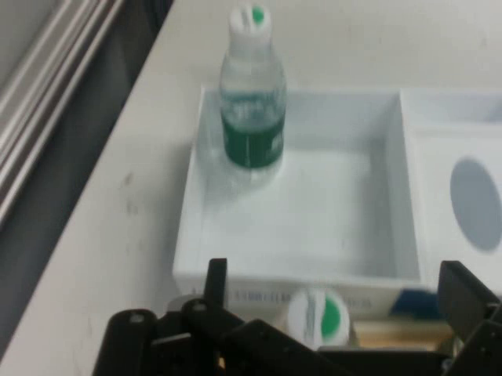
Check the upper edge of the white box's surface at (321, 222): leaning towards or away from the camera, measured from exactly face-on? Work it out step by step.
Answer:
Normal (right, down, forward): (-0.06, -0.52, -0.85)
Result: Away.
